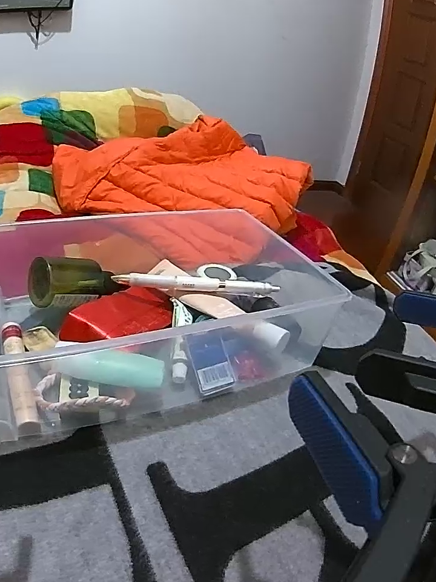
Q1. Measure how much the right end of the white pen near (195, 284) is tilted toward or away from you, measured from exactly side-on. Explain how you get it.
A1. Ends: right (279, 289); left (111, 278)
Axis, left to right (right, down, forward): (0.98, 0.07, 0.18)
Result: 7 deg away from me

